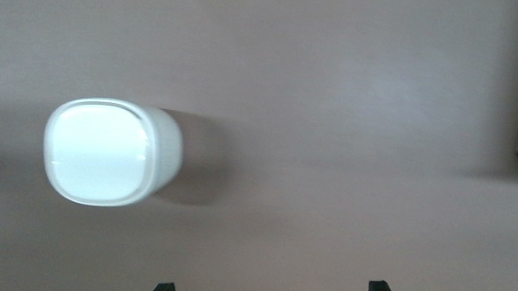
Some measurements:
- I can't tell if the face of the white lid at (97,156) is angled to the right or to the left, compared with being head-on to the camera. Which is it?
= To the left
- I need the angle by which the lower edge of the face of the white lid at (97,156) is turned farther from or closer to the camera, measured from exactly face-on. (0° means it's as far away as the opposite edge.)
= Farther from the camera by 4°
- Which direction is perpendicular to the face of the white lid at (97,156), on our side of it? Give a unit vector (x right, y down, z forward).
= x=-0.08, y=0.03, z=-1.00
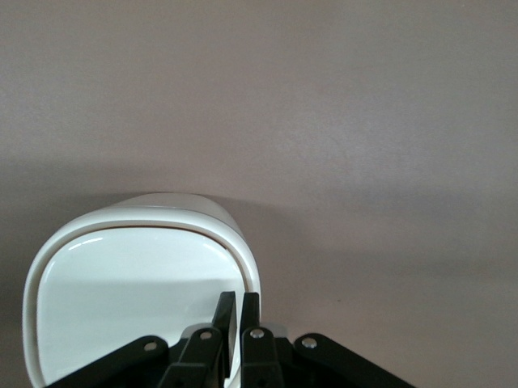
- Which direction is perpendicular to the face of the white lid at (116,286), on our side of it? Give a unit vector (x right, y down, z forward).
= x=0.13, y=0.10, z=-0.99
